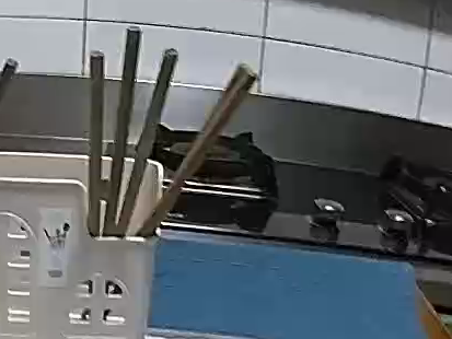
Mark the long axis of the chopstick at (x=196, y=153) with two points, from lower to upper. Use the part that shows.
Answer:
(x=142, y=239) and (x=250, y=68)
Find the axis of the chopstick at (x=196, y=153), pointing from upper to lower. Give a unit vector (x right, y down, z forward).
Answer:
[-0.48, 0.70, 0.53]
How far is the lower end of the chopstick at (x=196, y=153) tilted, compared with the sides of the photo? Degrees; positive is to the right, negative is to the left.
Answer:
-32
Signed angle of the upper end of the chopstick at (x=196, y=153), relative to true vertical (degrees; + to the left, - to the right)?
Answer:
-23
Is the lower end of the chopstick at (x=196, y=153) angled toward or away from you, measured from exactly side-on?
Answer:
away
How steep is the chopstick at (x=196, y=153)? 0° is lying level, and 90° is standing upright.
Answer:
60°
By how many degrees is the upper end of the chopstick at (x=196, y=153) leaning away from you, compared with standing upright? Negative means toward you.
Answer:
-21
